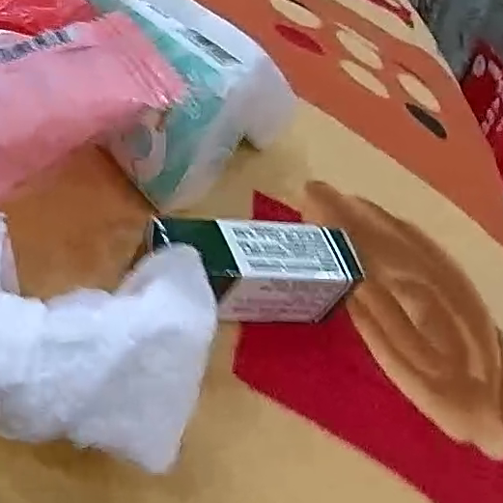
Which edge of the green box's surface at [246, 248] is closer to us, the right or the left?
Left.
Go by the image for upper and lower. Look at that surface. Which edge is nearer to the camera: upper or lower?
Lower.
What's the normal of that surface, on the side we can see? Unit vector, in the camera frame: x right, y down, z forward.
(0.44, -0.66, -0.61)
